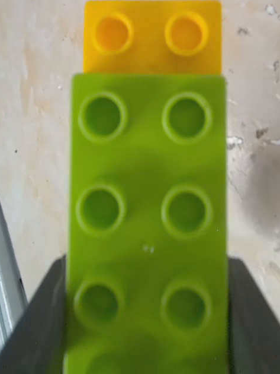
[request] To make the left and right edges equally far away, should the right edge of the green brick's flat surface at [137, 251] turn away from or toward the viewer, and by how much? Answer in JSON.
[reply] {"turn": "away", "degrees": 4}
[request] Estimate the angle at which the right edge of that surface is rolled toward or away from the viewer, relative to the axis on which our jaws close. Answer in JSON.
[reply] {"direction": "toward", "degrees": 1}
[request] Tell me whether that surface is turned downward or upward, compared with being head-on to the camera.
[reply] Down
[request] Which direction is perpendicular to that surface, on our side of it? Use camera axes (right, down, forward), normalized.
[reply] [-0.05, 0.28, -0.96]
